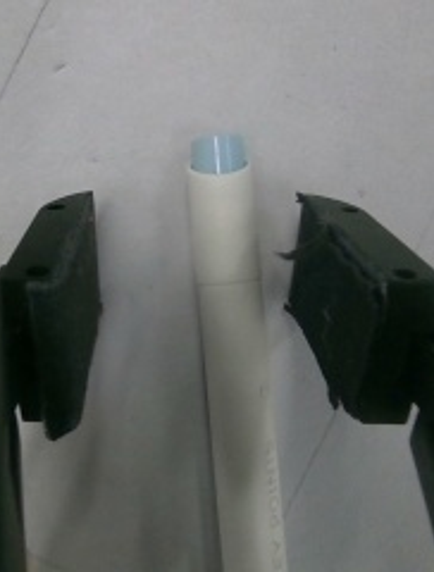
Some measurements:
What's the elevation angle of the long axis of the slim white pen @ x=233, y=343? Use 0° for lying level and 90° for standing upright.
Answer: 0°
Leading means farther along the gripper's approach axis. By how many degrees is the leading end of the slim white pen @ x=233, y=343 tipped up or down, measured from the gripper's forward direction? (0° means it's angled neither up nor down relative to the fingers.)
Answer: up by 75°
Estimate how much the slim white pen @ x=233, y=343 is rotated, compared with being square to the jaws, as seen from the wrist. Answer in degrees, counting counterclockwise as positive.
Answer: 6
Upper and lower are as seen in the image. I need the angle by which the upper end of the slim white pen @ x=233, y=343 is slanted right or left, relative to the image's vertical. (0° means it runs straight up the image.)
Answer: left by 5°
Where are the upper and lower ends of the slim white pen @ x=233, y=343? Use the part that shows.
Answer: x=215, y=135 and x=253, y=571
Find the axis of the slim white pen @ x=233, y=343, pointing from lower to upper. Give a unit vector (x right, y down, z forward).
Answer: [-0.09, -1.00, -0.05]
